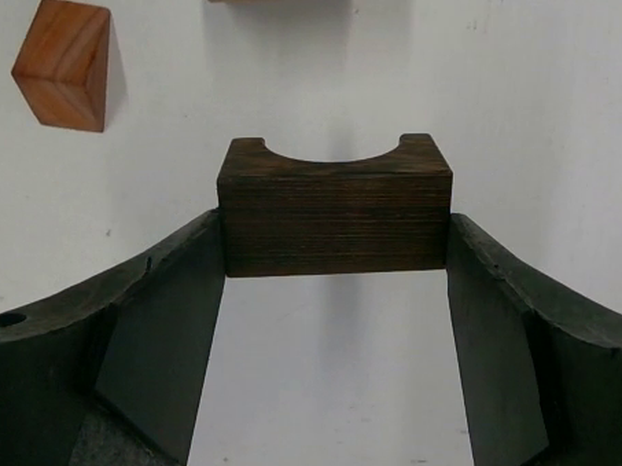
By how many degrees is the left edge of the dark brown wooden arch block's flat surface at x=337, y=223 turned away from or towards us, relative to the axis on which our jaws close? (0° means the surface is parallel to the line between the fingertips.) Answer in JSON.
{"direction": "towards", "degrees": 4}
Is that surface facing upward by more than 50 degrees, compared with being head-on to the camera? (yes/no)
No
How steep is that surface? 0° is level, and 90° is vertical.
3 degrees
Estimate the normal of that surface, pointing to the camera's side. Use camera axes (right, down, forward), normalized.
[-0.01, 0.46, -0.89]
